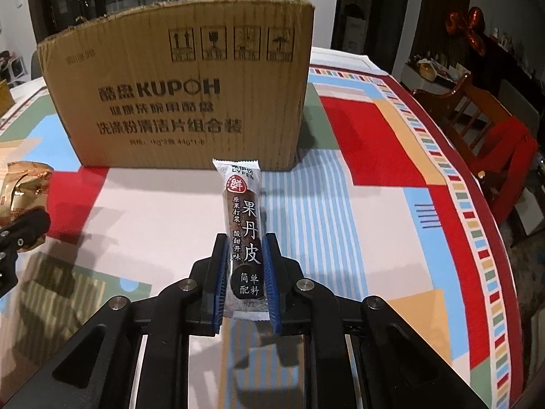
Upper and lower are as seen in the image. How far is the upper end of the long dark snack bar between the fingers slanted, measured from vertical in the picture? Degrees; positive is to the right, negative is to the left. -3
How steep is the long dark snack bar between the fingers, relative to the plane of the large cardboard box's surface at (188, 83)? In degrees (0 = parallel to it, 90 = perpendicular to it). 84 degrees
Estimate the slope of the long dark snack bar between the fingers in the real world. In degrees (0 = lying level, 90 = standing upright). 2 degrees
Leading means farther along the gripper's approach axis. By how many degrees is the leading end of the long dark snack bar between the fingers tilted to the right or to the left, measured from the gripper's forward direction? to the left by 4 degrees
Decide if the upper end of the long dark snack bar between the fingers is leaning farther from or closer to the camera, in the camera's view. farther from the camera
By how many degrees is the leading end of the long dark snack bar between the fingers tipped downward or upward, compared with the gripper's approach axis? upward by 34 degrees
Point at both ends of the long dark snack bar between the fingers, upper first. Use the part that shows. (240, 158) and (249, 321)
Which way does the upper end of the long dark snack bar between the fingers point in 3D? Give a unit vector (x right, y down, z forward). (-0.12, -0.83, 0.55)
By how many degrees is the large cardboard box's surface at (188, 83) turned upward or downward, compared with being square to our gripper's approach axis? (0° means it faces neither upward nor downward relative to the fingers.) downward by 32 degrees
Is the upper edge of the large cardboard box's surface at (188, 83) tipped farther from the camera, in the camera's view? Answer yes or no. no
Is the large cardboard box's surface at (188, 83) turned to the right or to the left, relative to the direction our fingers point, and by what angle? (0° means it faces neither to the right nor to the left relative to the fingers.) to the left by 3 degrees
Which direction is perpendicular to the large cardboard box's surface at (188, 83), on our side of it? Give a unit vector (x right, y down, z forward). (0.03, 0.81, -0.59)
